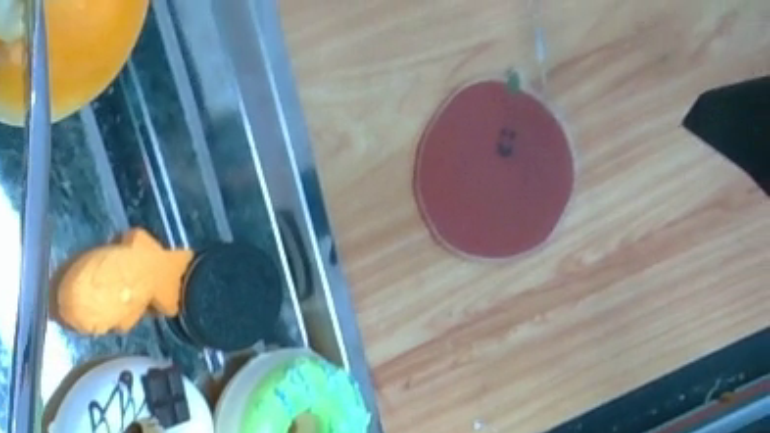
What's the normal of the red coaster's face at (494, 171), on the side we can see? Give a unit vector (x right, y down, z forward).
(0.62, -0.07, -0.78)
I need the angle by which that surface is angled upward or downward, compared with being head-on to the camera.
7 deg up
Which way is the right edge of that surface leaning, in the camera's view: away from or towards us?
Away
